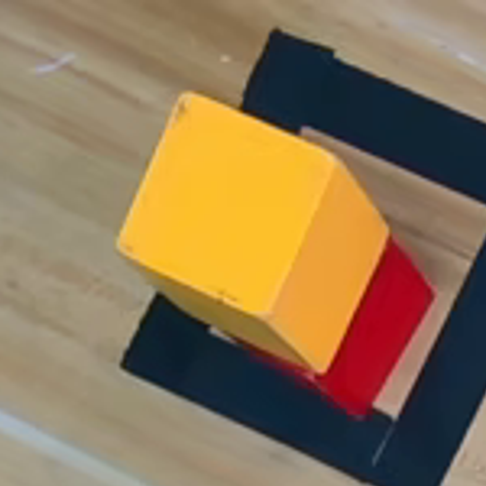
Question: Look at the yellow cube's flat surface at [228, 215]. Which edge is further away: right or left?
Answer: left

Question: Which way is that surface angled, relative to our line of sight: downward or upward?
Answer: up

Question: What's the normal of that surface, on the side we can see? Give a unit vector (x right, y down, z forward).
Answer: (-0.38, -0.35, -0.86)

